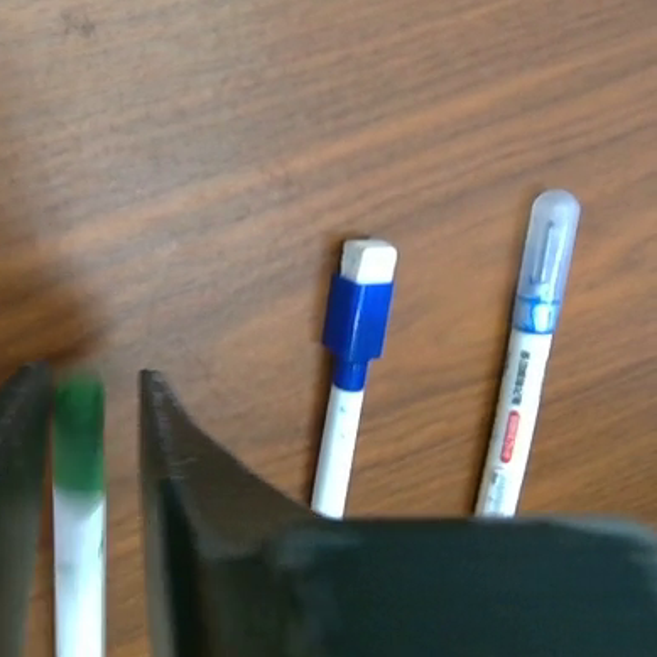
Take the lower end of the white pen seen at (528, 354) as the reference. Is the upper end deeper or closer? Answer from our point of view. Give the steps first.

Ends: upper (560, 189); lower (495, 519)
Axis, lower to upper (right, down, forward): (0.12, -0.95, -0.30)
Result: Closer

